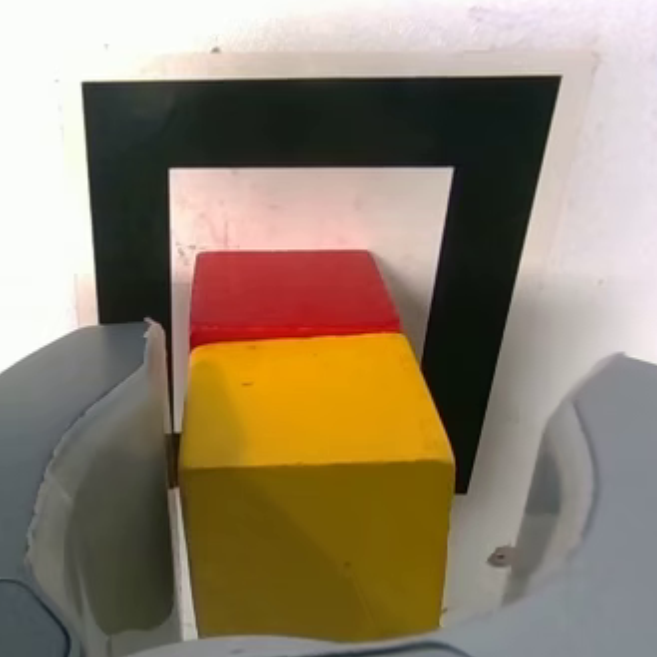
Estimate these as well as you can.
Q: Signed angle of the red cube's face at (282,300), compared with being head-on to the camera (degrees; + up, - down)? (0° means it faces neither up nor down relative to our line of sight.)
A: 66
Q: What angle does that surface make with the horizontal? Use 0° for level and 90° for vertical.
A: 90 degrees.
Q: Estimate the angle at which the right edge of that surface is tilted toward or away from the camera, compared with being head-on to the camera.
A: Away by 3 degrees.
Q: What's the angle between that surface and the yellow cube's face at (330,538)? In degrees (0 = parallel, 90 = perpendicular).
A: 84 degrees.
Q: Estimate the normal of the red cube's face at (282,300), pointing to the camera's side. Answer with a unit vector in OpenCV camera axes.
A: [0.05, -0.89, -0.44]
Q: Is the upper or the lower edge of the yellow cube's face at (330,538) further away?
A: Lower.
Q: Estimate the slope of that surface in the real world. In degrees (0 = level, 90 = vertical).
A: 6 degrees.
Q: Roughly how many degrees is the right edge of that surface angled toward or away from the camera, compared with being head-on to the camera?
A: Away by 9 degrees.
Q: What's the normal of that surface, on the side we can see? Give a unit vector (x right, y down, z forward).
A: [0.14, 0.35, -0.93]
